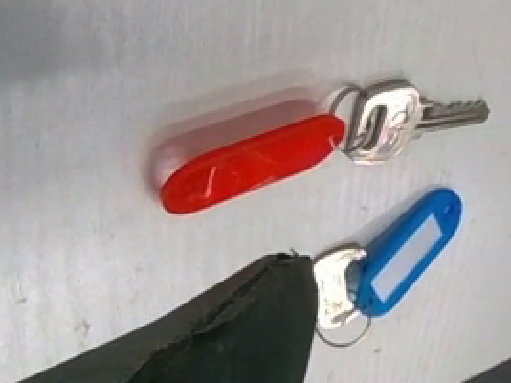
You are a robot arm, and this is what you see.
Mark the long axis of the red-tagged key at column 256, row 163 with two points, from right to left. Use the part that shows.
column 347, row 129 and column 160, row 199
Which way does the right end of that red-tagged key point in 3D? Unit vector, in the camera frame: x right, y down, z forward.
x=0.87, y=-0.36, z=0.33
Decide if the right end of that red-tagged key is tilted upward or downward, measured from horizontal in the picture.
Up
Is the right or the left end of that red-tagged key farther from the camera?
Right
